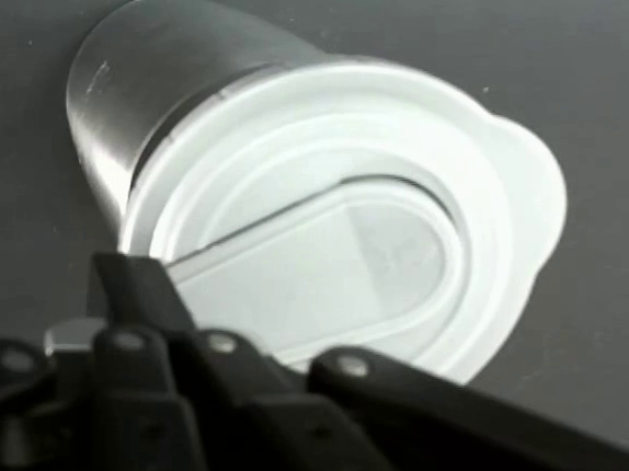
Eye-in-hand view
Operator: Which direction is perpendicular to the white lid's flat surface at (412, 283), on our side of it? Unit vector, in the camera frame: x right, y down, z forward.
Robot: [0.20, 0.29, -0.94]
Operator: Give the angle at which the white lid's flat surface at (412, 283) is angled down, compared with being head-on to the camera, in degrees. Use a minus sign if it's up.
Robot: 21
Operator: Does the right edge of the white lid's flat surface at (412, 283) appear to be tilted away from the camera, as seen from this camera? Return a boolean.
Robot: True
